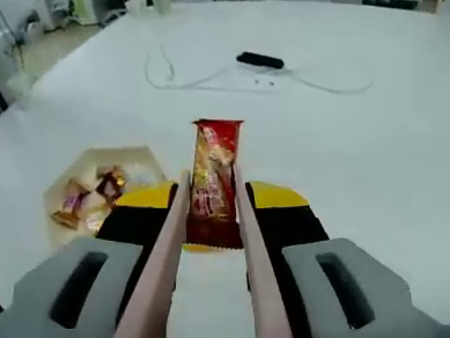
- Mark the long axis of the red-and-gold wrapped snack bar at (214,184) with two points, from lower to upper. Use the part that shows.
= (211,248) and (216,120)
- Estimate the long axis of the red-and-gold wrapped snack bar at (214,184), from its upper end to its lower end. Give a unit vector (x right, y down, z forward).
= [0.00, 0.79, -0.62]
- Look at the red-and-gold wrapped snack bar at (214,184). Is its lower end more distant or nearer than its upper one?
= nearer
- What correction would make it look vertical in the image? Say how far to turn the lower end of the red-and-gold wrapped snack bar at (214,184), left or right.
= turn it right by 2 degrees
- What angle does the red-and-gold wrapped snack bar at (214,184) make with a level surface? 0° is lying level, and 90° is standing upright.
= 3 degrees
